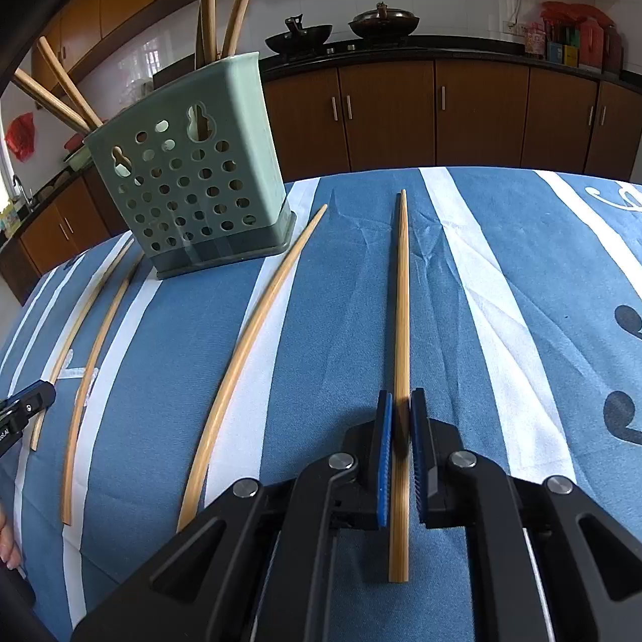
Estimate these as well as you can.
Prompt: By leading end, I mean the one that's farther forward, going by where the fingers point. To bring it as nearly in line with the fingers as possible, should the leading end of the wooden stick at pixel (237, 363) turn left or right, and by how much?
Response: Turn it 8 deg left

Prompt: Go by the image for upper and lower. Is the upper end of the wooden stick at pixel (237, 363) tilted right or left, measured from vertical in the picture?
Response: Right

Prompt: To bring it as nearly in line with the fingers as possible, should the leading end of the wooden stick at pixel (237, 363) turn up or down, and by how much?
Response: Turn it 35 deg down

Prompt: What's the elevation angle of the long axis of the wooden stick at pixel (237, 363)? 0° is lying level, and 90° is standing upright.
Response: 0 deg

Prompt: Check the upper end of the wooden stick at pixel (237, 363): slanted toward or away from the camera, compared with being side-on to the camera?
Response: Away

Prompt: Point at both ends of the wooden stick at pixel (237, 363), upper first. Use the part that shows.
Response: (324, 203) and (181, 532)

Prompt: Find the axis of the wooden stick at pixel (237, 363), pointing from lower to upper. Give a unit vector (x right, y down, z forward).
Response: x=0.27, y=-0.76, z=0.59

